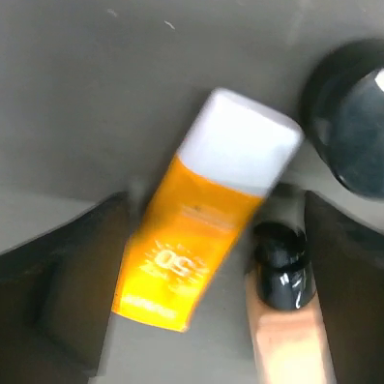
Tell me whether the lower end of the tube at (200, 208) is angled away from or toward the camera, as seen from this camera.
away from the camera
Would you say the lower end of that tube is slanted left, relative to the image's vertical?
yes
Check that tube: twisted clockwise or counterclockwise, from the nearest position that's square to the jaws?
clockwise
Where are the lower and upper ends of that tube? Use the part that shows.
(135, 326) and (258, 101)
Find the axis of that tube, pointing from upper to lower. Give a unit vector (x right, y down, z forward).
[-0.41, 0.78, 0.46]
